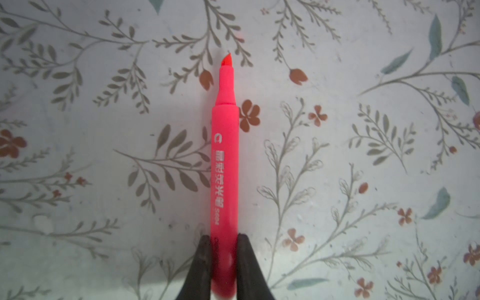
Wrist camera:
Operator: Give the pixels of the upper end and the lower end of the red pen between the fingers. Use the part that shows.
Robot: (226,53) and (222,297)
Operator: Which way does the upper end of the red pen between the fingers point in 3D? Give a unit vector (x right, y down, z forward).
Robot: [0.02, -1.00, 0.01]
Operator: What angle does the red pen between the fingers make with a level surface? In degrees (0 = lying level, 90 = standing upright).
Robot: 3 deg
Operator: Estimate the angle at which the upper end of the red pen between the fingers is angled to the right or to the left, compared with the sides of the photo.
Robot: right by 1 deg
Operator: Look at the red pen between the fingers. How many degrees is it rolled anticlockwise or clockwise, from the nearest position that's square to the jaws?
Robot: clockwise by 1 deg
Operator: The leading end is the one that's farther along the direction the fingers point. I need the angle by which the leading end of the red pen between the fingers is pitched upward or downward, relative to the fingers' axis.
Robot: up by 63 deg
